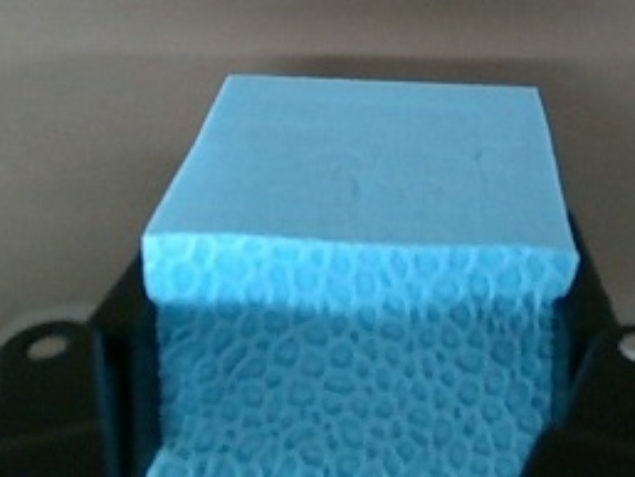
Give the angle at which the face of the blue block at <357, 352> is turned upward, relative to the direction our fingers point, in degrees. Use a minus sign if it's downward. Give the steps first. Normal (right, down, forward): [-0.05, 0.43, -0.90]
Fingers: [0.11, -0.42, 0.90]
Result: -1
